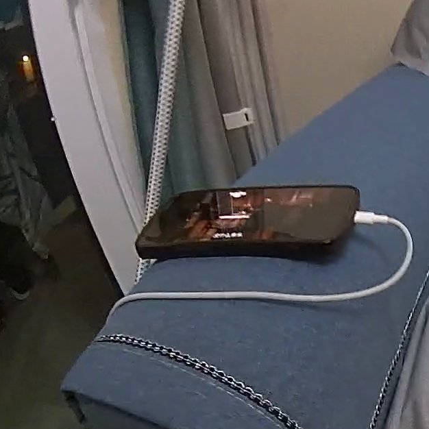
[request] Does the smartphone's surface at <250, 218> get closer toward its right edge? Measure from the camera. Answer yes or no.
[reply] yes
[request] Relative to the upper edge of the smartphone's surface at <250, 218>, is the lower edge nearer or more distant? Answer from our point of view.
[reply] nearer
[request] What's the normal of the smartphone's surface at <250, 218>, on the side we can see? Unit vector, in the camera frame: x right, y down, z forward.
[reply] (-0.24, -0.84, -0.48)
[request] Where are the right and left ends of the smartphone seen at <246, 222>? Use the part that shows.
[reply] <359, 219> and <135, 232>
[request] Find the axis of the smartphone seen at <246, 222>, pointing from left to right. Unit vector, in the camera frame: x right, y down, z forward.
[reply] (0.91, -0.03, -0.41)
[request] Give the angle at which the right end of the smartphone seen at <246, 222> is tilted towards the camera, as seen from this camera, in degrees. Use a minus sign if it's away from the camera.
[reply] 22
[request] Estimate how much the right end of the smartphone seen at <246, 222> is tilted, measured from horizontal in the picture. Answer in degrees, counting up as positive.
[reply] 3
